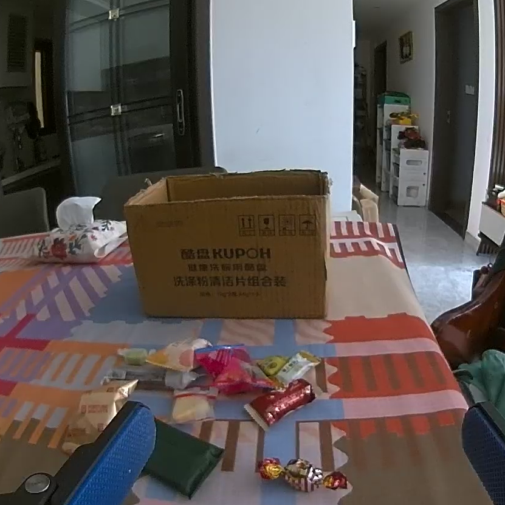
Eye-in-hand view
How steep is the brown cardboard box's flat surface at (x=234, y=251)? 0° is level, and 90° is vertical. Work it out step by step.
Normal (right, down, forward): (-0.16, 0.41, -0.90)
Up: (-0.08, -0.92, -0.38)
Result: 88 deg.
